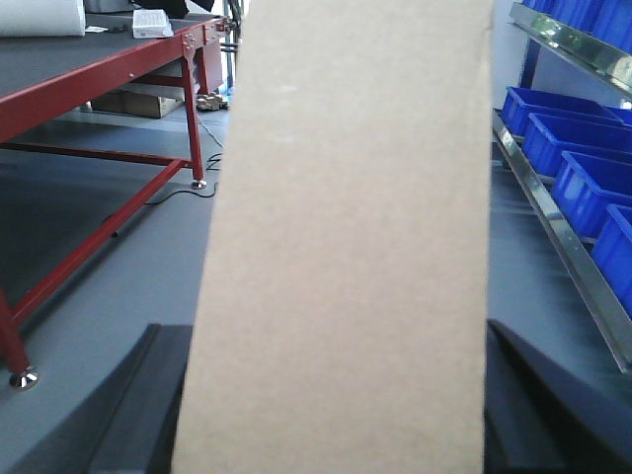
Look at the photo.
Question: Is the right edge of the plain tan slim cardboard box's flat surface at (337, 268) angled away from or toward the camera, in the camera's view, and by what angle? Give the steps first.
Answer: Normal (right, down, forward): x=-0.04, y=-0.14, z=-0.99
Result: 0 deg

